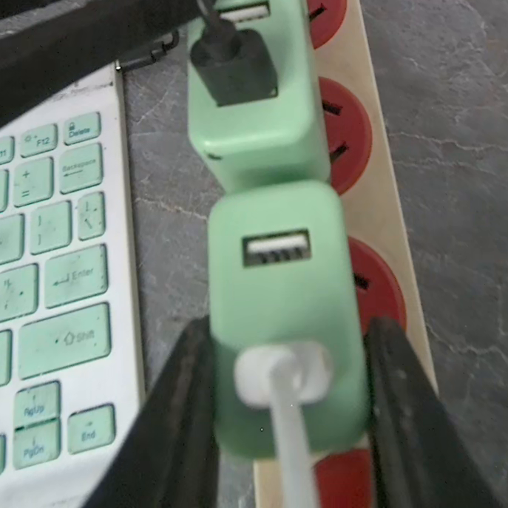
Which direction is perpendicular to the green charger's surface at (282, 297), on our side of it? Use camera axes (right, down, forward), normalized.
[-0.16, -0.16, -0.97]
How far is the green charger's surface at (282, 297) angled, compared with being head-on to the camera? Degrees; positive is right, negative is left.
-6
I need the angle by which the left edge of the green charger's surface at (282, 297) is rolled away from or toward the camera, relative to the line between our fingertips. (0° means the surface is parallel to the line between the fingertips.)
5 degrees away.
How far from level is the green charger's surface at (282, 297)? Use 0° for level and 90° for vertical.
2 degrees.
